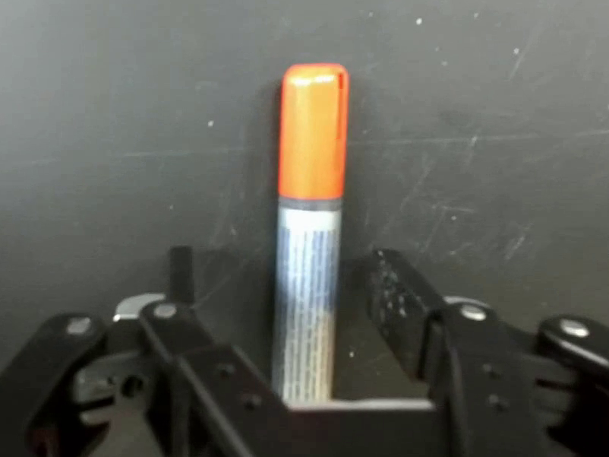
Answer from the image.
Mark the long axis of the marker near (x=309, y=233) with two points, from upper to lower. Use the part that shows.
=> (x=316, y=64) and (x=302, y=404)
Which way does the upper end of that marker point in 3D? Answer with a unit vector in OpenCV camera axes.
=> [0.04, -0.96, -0.28]
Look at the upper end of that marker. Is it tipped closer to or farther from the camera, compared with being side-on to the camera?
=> closer to the camera
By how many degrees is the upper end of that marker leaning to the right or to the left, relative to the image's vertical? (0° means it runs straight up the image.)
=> 2° to the right
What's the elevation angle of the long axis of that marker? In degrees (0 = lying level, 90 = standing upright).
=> 1°
